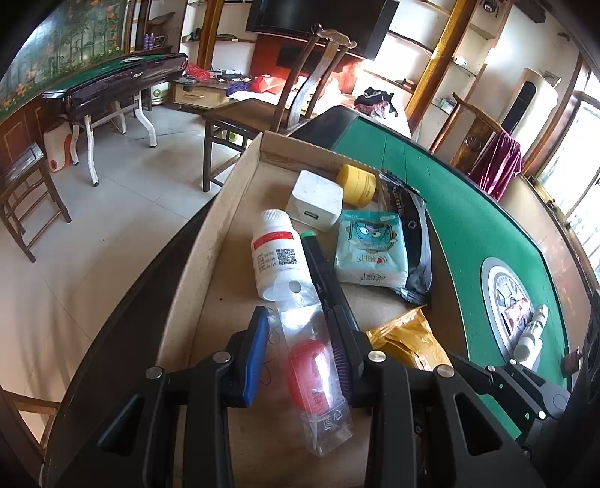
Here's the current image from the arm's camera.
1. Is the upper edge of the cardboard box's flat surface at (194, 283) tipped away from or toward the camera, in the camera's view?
Toward
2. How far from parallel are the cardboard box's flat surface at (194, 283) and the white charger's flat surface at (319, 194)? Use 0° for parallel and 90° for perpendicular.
76 deg
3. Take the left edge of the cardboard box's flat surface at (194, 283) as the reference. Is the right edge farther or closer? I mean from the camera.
Farther
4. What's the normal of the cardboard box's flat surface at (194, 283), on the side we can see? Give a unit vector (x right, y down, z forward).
x=0.99, y=0.11, z=0.00
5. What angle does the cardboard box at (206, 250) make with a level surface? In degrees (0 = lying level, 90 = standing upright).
1 deg
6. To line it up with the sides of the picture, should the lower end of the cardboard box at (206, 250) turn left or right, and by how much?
Turn it 22 deg right
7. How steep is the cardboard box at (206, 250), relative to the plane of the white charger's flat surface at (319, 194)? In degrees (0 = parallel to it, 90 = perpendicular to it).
1 deg
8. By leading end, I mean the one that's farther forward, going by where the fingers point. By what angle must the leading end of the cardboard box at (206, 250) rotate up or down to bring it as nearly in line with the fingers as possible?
Turn it 38 deg down
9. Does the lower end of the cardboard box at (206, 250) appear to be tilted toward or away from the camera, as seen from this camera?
Toward
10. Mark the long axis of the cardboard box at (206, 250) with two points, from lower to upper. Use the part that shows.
(168, 370) and (261, 136)
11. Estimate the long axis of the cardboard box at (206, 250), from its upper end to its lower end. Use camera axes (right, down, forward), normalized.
x=-0.10, y=0.78, z=-0.62
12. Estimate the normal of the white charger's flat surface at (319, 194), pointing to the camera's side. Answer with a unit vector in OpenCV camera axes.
x=0.31, y=-0.58, z=-0.76
